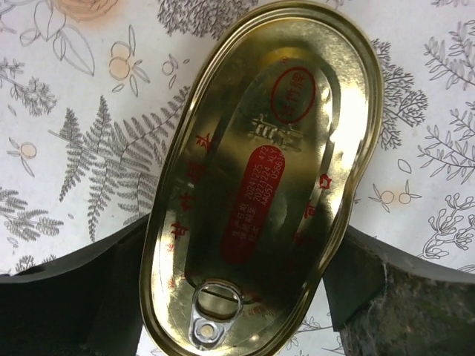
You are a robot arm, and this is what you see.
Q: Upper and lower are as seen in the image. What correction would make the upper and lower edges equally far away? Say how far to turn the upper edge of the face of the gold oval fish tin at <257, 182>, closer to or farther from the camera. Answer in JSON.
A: {"turn": "farther", "degrees": 4}
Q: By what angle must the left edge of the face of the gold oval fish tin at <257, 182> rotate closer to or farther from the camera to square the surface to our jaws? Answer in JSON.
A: {"turn": "closer", "degrees": 1}
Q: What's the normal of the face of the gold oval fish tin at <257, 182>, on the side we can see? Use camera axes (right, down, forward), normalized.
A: x=-0.03, y=0.05, z=-1.00
